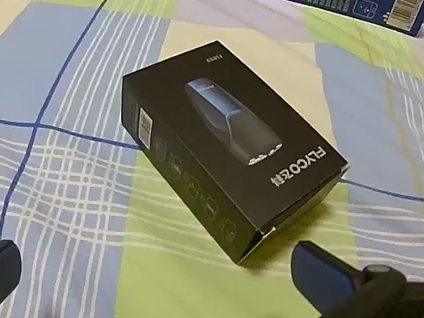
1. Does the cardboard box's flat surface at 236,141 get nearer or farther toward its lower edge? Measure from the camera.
Nearer.
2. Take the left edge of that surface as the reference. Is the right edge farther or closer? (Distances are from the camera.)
Farther.
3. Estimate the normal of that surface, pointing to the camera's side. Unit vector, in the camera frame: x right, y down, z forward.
[0.16, -0.59, -0.79]
